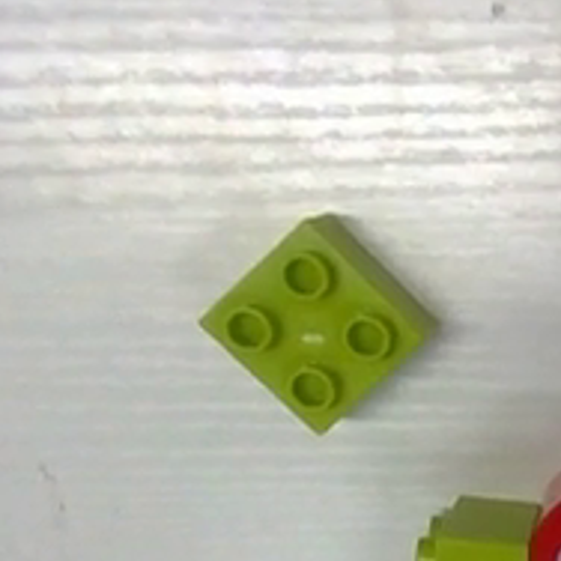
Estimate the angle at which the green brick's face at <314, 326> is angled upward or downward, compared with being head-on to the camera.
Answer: Down by 8 degrees
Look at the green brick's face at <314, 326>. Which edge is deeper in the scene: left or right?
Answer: Left
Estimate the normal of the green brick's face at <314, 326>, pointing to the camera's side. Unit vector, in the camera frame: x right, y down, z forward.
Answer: [-0.23, 0.10, -0.97]
